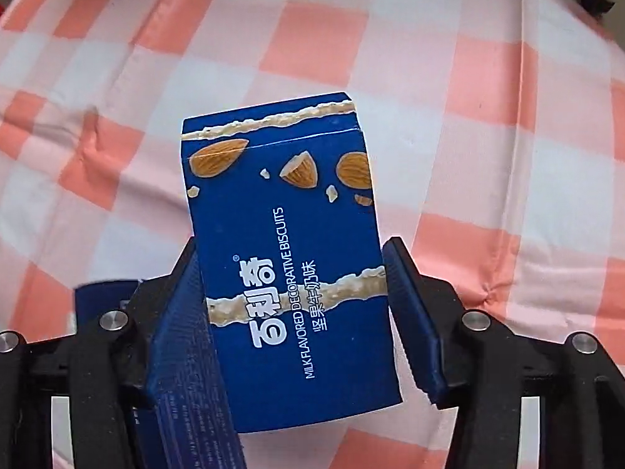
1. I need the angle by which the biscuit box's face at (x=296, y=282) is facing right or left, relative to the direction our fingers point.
1° right
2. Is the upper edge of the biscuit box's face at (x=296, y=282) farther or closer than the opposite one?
Closer
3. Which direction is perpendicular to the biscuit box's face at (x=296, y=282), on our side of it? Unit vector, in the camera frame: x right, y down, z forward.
[0.05, 0.08, -1.00]
